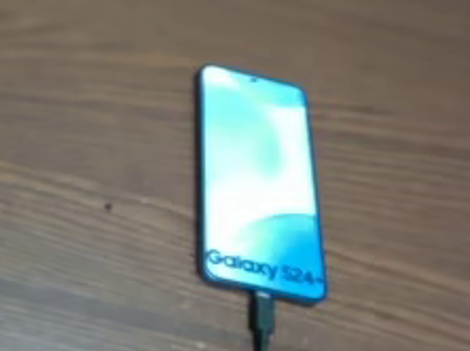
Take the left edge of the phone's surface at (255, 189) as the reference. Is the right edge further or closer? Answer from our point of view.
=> further
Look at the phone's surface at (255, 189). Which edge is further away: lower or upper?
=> upper
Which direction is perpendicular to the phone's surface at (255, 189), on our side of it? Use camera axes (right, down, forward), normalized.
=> [0.46, -0.50, -0.74]
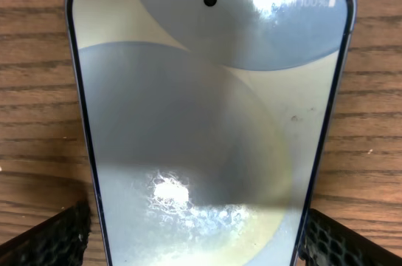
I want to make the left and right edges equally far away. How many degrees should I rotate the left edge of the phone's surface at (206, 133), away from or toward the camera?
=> turn it away from the camera by 2°
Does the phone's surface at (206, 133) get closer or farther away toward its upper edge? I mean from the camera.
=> closer
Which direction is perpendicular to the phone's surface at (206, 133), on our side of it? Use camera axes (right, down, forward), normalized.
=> [0.02, 0.37, -0.93]
